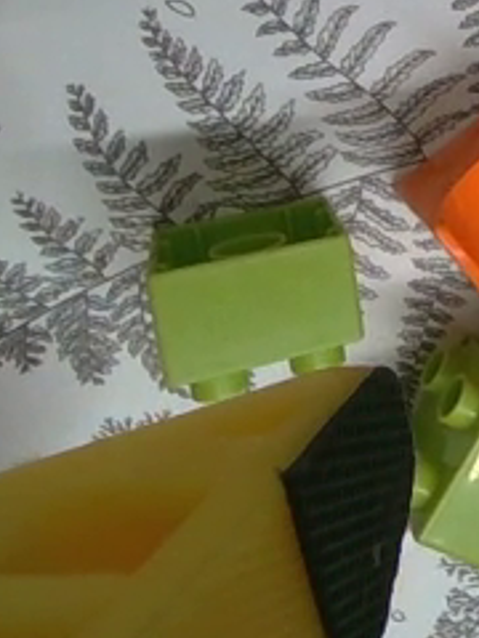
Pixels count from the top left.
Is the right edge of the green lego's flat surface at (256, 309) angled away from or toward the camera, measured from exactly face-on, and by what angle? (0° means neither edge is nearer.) Away from the camera by 4°.
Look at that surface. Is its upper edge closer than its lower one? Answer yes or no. Yes.
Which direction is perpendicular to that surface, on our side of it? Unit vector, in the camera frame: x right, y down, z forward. (0.05, 0.31, -0.95)
